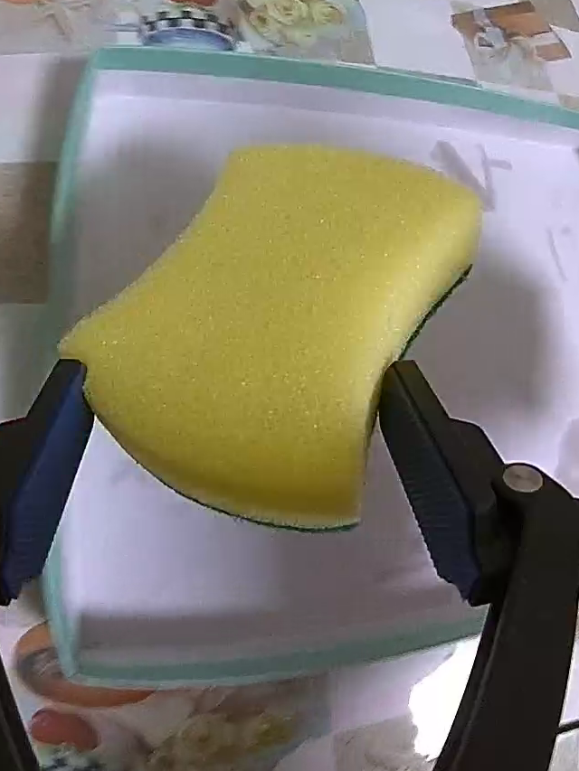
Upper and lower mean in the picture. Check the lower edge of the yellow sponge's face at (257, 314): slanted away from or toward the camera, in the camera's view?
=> toward the camera
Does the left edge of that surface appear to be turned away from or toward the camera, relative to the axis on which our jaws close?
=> away from the camera
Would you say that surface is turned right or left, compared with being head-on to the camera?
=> left
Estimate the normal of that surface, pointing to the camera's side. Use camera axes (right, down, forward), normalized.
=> (-0.09, -0.46, -0.88)
